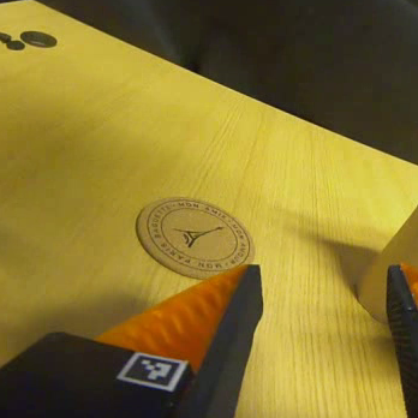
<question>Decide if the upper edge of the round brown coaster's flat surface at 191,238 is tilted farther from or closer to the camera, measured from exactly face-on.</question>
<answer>Farther from the camera.</answer>
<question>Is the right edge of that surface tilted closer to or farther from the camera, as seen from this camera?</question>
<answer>Farther from the camera.</answer>
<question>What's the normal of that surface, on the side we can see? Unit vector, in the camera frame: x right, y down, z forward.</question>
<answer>x=0.34, y=-0.72, z=-0.60</answer>
